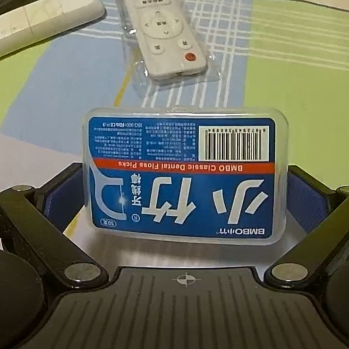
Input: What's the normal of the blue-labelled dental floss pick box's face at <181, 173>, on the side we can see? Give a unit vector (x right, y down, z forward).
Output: [-0.19, 0.16, -0.97]
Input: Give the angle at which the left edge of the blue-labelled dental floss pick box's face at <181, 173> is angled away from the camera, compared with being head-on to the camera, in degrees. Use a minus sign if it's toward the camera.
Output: 10
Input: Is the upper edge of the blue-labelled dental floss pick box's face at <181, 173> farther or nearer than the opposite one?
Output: nearer
